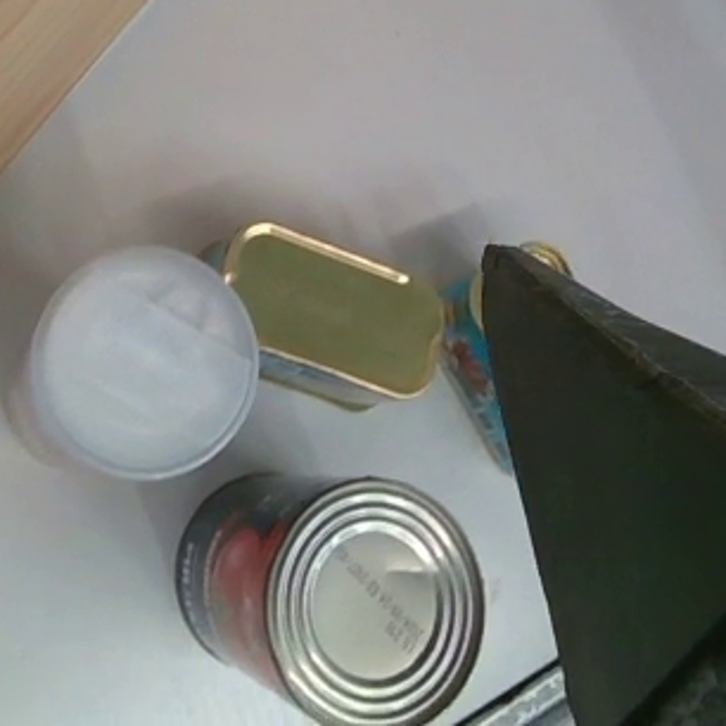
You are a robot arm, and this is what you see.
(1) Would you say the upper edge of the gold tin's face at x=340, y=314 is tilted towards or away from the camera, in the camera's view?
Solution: Away from the camera.
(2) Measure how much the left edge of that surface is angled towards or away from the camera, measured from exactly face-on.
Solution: Towards the camera by 23°.
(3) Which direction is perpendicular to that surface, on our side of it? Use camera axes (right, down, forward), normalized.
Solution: x=0.41, y=-0.11, z=-0.90
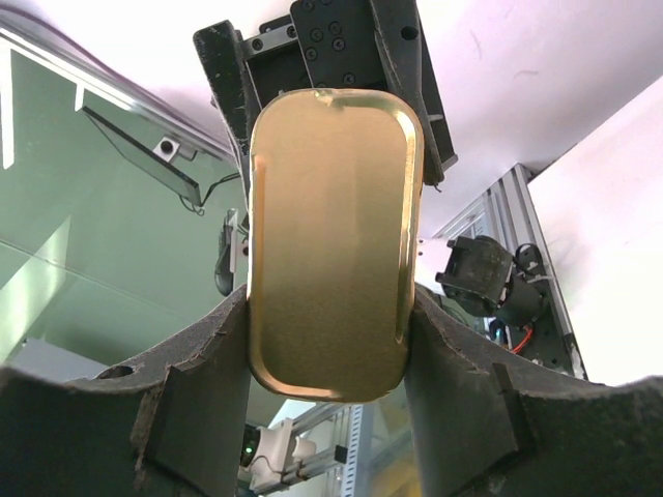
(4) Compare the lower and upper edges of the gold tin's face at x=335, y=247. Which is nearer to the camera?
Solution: The upper edge.
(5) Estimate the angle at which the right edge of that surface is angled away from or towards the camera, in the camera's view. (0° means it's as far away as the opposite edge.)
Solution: Towards the camera by 2°.
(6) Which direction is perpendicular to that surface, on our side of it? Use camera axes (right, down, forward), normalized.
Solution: x=-0.05, y=0.15, z=-0.99
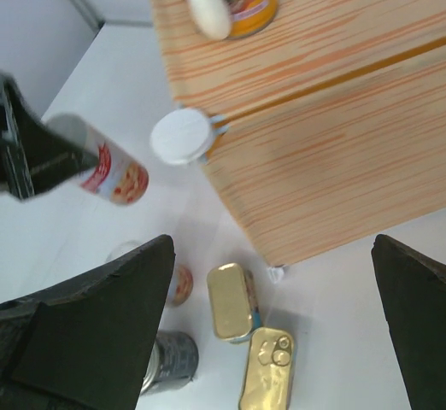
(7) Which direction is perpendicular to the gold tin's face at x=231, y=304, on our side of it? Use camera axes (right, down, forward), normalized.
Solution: x=-0.32, y=-0.41, z=-0.86
